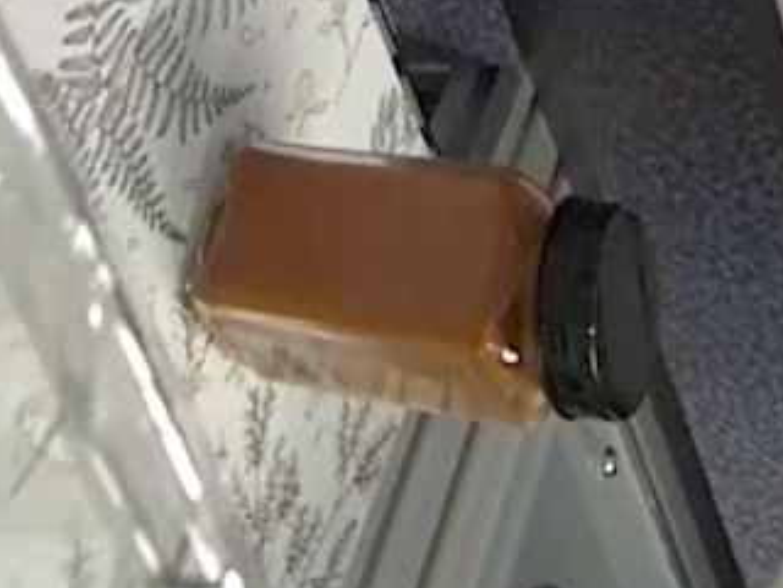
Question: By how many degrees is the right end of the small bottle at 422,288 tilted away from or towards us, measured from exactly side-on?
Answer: 26 deg towards

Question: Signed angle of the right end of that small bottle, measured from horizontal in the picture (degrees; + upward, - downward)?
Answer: -7

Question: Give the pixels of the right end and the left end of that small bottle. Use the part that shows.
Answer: 658,318 and 194,259

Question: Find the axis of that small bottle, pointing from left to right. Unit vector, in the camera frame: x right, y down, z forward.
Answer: [0.89, 0.09, -0.45]

